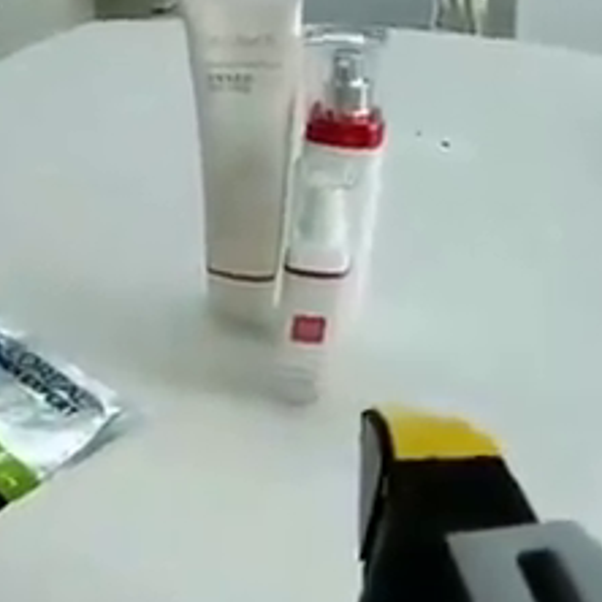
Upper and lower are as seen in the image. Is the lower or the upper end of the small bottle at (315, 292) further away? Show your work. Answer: Ends: lower (293, 402); upper (330, 180)
Axis, upper to lower (right, down, forward): x=-0.12, y=0.83, z=0.54
Result: lower
